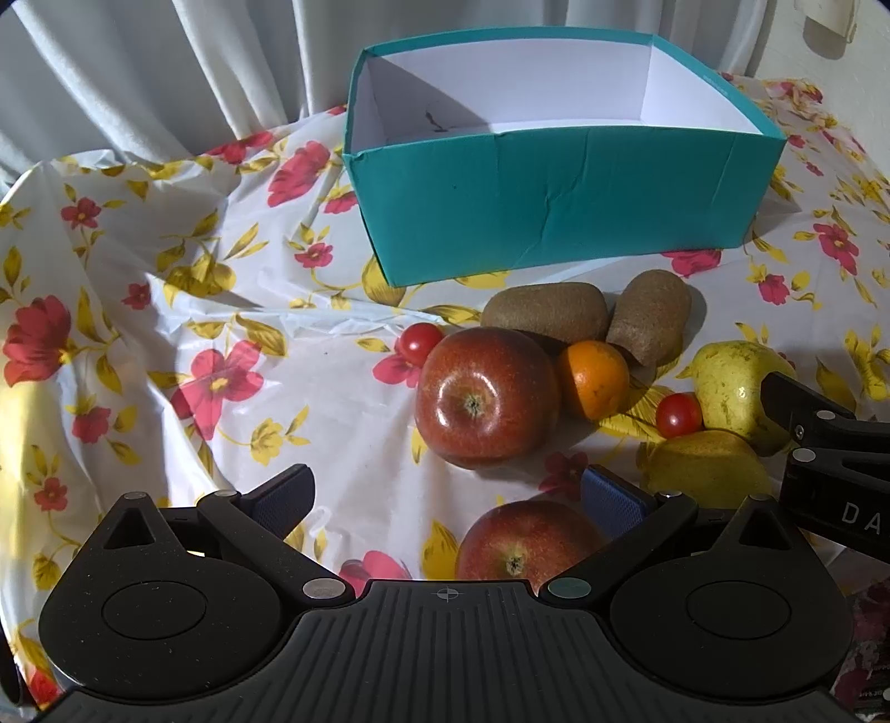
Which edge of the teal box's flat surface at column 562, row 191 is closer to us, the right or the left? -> Left
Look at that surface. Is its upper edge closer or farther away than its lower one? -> Closer
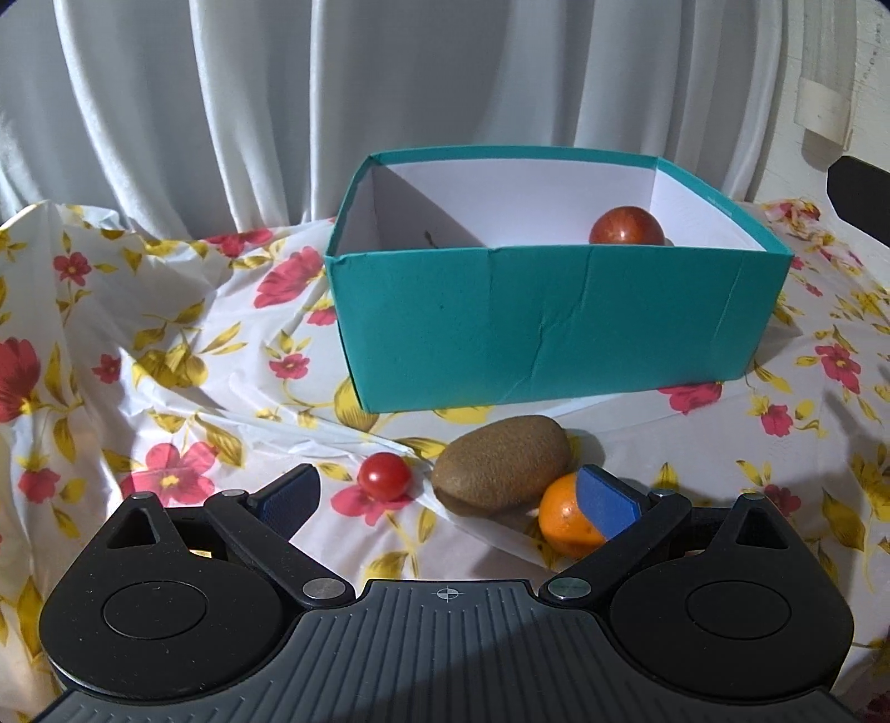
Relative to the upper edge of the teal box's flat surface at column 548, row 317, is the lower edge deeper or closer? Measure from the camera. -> Deeper
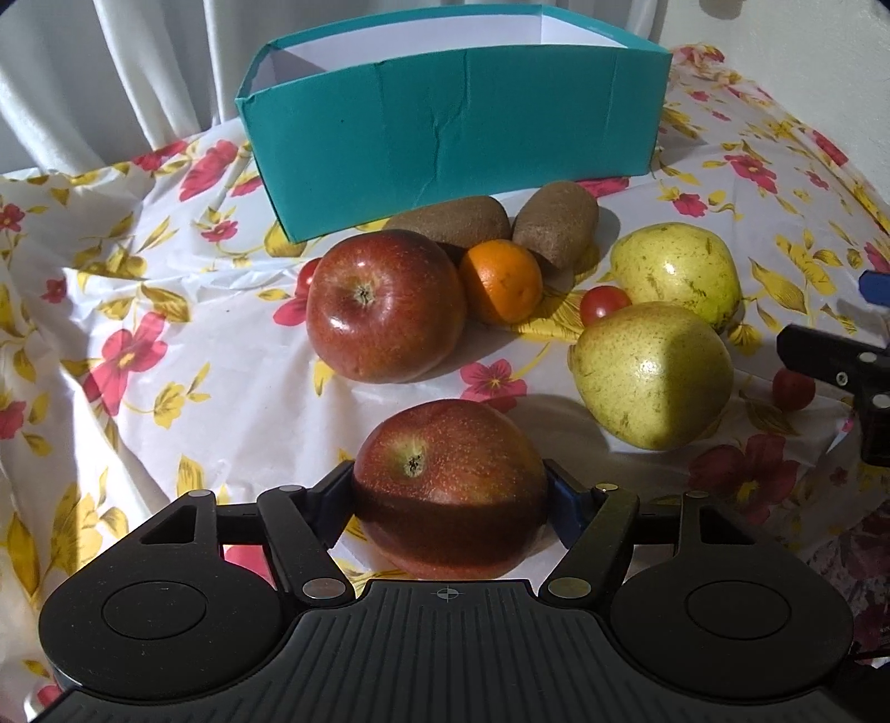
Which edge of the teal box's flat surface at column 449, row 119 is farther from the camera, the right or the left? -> Right
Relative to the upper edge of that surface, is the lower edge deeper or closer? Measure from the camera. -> Deeper
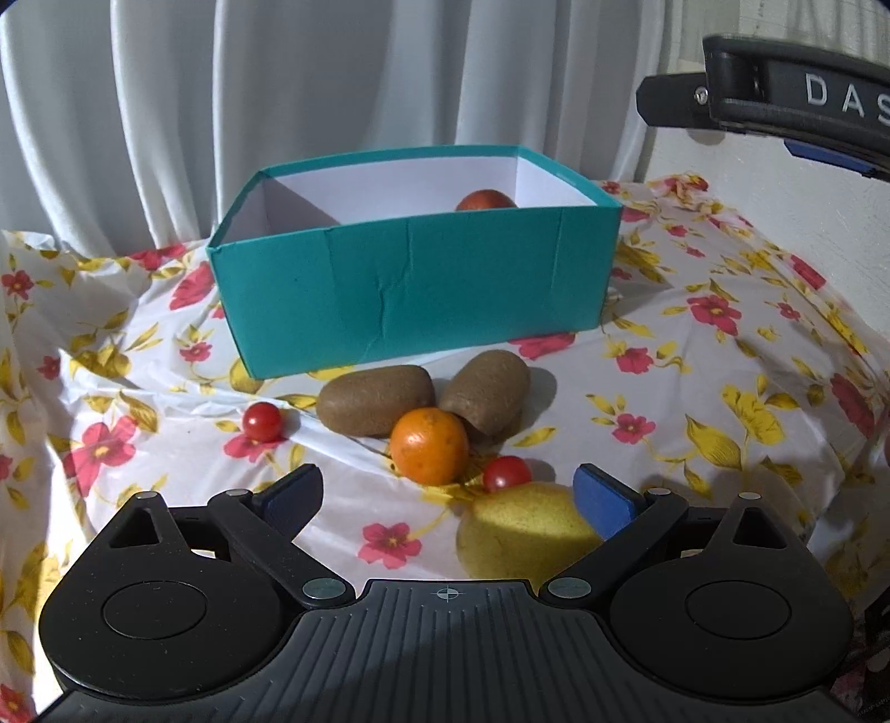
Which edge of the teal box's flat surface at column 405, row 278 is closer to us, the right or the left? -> Left
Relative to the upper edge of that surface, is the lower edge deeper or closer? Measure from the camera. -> Deeper
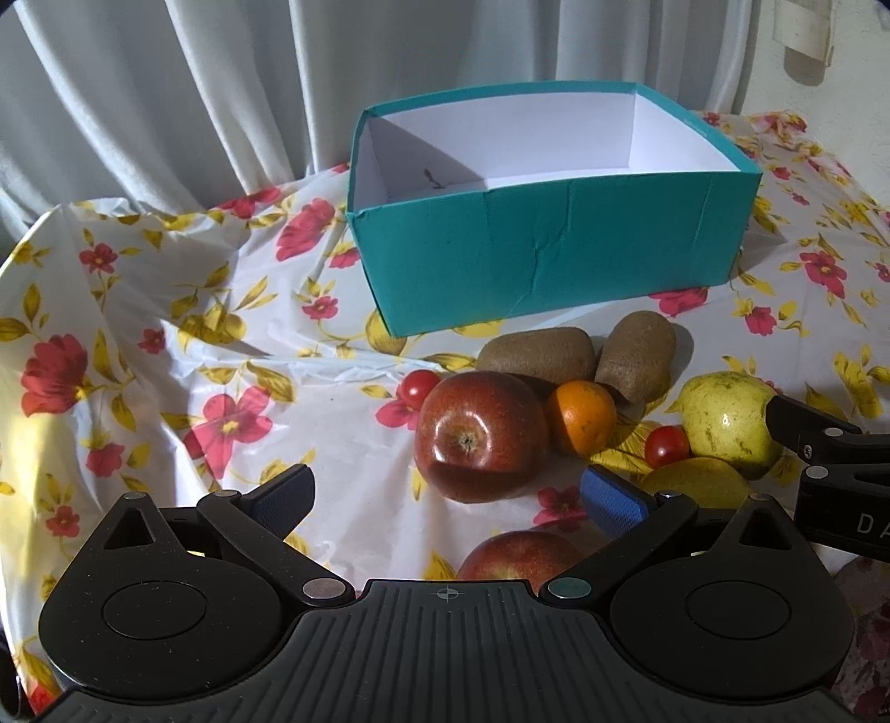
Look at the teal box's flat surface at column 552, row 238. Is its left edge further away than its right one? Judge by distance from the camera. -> No
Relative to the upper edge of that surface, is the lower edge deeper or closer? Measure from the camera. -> Deeper
